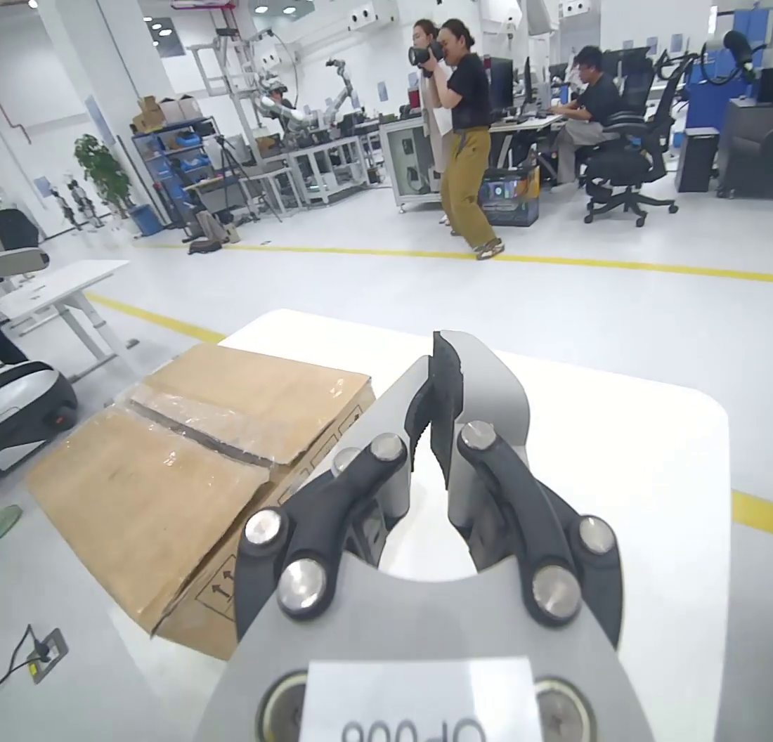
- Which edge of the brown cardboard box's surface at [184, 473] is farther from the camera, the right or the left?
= The left edge
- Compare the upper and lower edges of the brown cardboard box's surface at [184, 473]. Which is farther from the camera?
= The upper edge
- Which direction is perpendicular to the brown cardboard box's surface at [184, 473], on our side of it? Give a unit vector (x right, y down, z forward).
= (-0.24, -0.75, -0.61)
